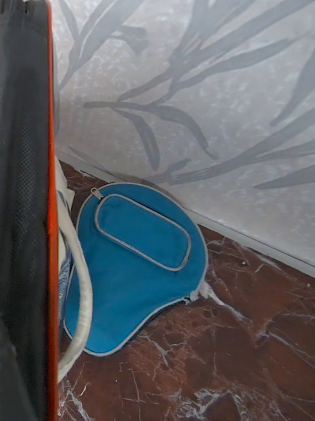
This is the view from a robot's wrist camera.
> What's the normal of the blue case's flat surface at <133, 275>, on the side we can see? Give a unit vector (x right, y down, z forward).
x=0.37, y=-0.40, z=-0.84
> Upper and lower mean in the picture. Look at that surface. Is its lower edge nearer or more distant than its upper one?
nearer
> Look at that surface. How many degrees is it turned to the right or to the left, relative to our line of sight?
to the right by 20°
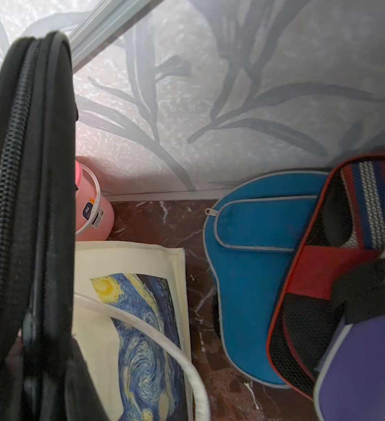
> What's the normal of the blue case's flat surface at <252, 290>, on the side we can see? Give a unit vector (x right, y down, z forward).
x=-0.46, y=-0.41, z=-0.79
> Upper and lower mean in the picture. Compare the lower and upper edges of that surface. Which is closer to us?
the lower edge
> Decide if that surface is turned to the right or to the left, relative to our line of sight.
to the left
